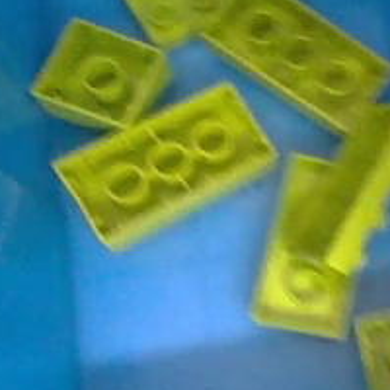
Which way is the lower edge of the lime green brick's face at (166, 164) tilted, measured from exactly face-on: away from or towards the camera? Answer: towards the camera
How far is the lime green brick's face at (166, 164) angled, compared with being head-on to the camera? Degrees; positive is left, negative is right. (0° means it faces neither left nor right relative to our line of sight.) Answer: 7
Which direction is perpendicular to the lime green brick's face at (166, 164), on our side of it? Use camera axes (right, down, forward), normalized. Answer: (-0.10, -0.21, -0.97)
